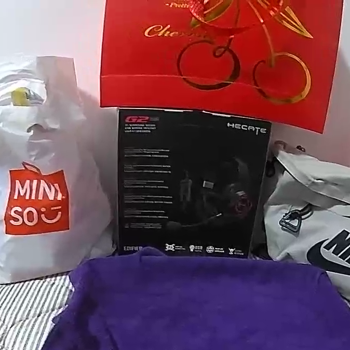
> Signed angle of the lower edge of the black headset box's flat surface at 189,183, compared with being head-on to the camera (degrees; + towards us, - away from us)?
-14
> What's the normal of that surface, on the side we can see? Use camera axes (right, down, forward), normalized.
(0.05, 0.21, -0.98)
